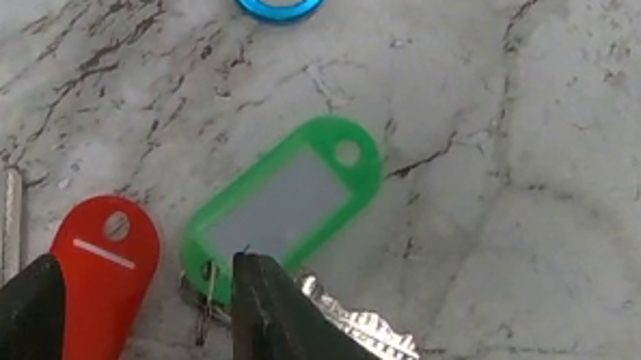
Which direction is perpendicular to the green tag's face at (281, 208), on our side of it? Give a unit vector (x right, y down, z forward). x=0.24, y=-0.05, z=-0.97
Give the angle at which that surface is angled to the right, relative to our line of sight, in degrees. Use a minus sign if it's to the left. 12
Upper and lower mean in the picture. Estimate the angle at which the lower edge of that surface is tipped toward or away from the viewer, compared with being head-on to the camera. 1° toward.
